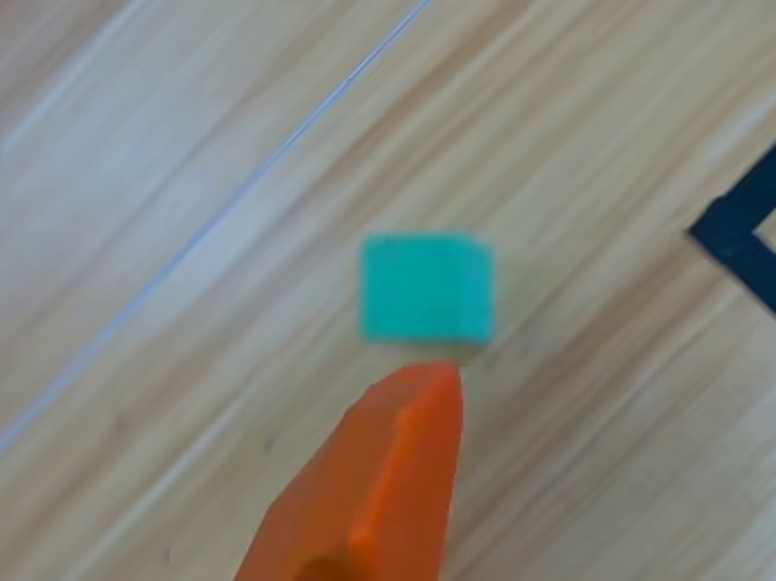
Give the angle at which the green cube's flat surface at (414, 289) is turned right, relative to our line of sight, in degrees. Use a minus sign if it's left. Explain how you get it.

Normal (right, down, forward): (-0.38, -0.12, -0.92)
Result: -21

